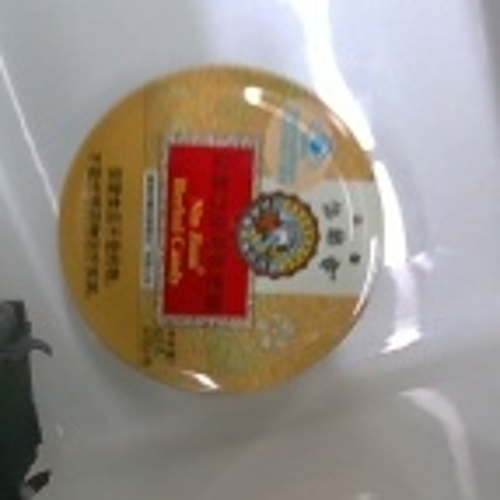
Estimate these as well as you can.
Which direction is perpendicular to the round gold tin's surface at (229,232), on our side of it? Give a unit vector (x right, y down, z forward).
[0.05, 0.09, -0.99]

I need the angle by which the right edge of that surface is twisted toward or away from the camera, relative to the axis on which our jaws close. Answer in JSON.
{"direction": "away", "degrees": 2}

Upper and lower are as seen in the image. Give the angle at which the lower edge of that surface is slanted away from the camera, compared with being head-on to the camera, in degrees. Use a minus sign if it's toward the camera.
4

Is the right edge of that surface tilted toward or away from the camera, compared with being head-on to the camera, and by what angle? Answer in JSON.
{"direction": "away", "degrees": 2}

